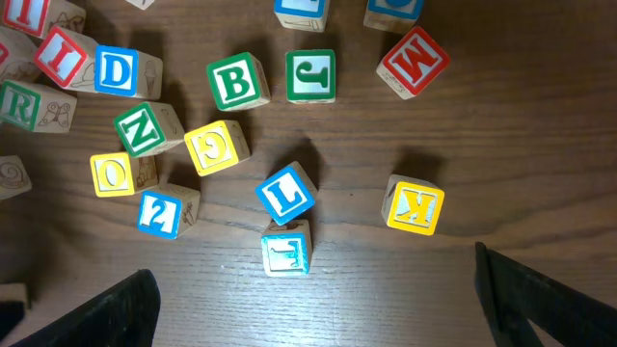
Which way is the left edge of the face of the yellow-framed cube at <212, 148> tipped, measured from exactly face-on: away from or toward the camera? away
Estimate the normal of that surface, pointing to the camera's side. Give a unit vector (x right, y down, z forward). (-0.09, 0.16, -0.98)
